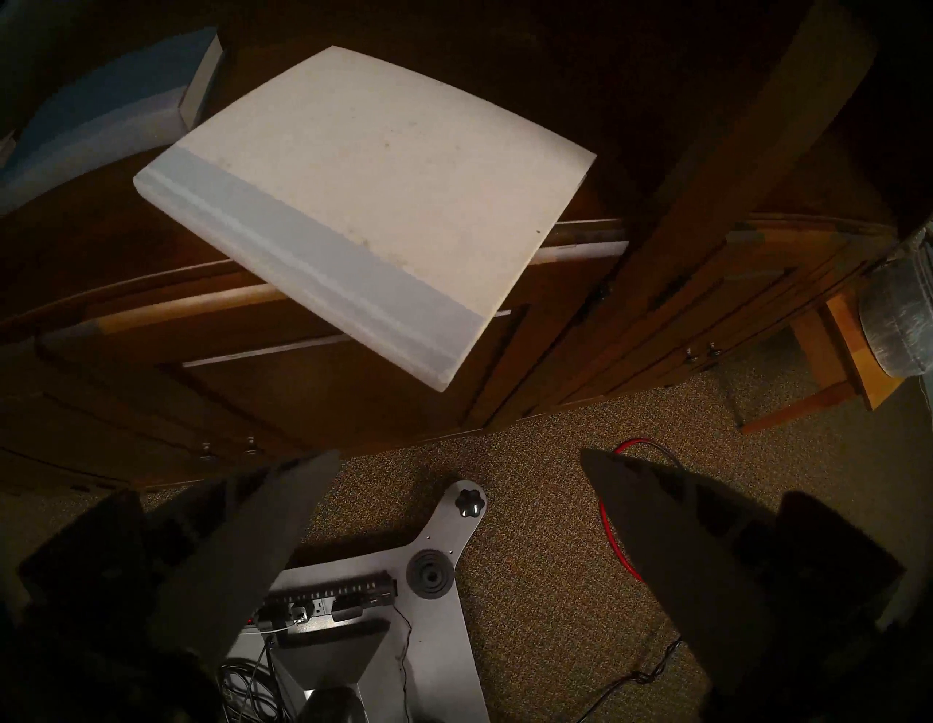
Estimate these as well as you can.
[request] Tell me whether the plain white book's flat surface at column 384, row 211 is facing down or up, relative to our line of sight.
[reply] Up.
